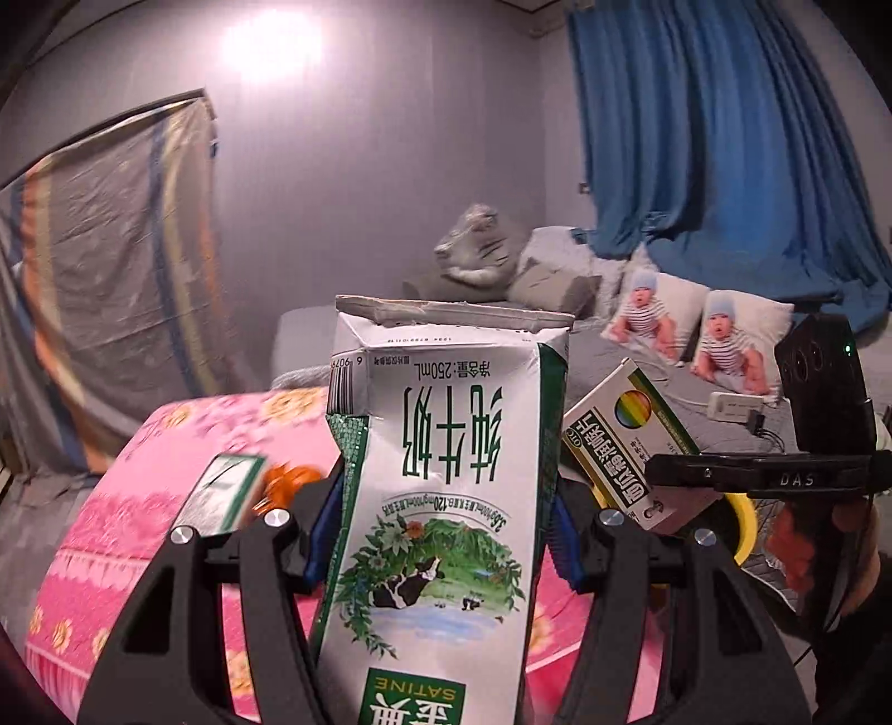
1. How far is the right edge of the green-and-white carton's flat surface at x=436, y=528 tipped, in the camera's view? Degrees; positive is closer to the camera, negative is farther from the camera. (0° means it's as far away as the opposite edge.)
3
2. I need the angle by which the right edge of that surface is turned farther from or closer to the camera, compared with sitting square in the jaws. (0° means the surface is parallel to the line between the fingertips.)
Closer by 2°
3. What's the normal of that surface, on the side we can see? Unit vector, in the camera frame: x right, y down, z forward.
[-0.02, -0.53, -0.85]
